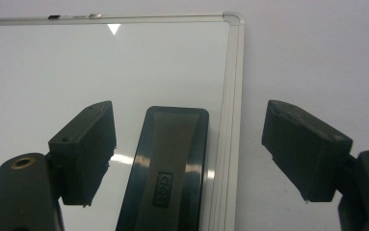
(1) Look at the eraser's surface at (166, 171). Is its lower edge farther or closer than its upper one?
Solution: Closer.
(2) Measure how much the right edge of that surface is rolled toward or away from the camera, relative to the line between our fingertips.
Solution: Toward by 8°.
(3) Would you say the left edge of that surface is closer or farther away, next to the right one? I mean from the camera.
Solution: Farther away.
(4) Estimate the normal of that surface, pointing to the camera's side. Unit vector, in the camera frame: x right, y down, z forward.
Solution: (-0.08, -0.50, -0.86)
